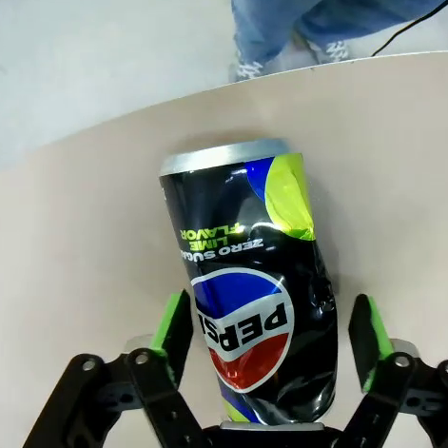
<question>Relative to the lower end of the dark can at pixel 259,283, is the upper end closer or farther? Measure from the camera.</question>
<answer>Closer.</answer>
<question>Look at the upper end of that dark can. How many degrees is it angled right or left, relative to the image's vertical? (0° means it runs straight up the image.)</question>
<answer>13° left.</answer>
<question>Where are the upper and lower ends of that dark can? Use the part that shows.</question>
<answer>225,140 and 293,426</answer>
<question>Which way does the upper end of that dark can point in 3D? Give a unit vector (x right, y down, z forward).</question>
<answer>[-0.24, -0.94, -0.22]</answer>
